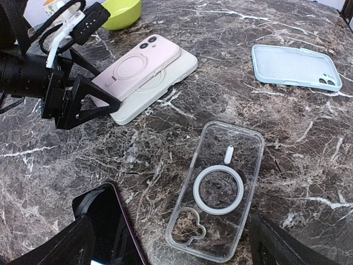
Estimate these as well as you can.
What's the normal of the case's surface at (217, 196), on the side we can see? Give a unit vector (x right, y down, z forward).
x=-0.17, y=-0.41, z=-0.90

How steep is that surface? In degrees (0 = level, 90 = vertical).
0 degrees

